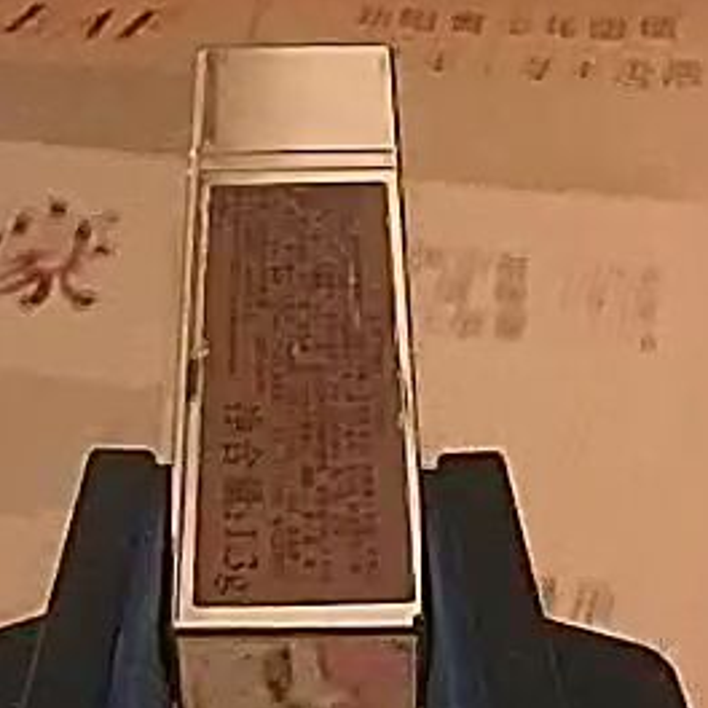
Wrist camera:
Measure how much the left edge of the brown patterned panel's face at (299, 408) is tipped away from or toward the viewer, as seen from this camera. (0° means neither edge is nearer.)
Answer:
4 degrees away
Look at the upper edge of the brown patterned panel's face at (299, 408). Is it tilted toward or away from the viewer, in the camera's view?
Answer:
Away
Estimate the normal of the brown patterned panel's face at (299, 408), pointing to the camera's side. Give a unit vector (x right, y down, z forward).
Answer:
x=-0.04, y=-0.52, z=-0.85
